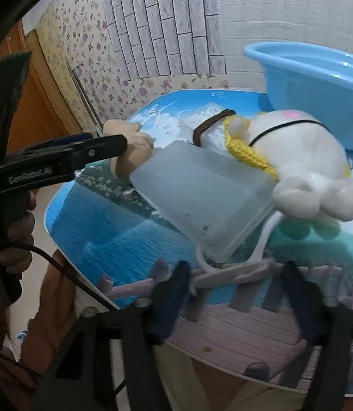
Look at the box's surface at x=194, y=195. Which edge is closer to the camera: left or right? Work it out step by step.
Normal (right, down, forward): (-0.41, -0.55, -0.73)
Result: right
